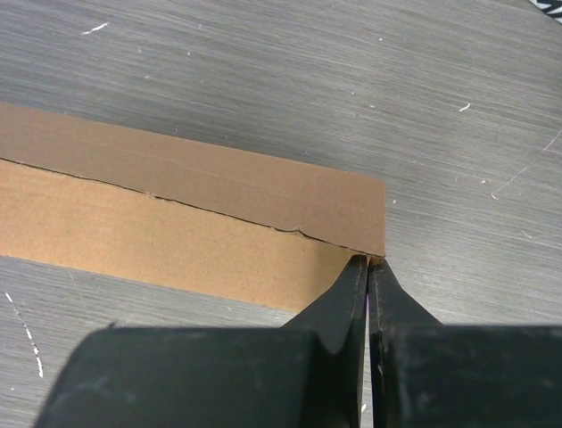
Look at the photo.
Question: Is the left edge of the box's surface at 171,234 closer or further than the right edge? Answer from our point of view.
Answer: Further.

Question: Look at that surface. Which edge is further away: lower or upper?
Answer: Lower.

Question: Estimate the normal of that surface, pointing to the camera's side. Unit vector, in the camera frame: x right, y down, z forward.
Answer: (-0.20, 0.12, -0.97)

